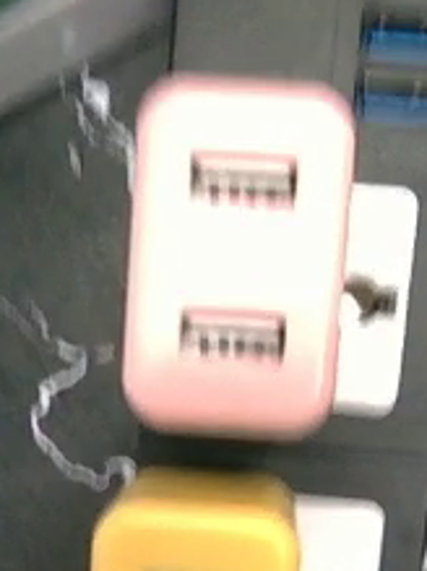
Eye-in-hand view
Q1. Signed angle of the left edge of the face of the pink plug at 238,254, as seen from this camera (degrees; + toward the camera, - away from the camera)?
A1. -2

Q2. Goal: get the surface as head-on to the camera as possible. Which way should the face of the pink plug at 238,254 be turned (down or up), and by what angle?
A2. Turn it down by 8°

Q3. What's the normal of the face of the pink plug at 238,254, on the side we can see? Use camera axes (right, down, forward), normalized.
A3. x=-0.05, y=-0.11, z=-0.99

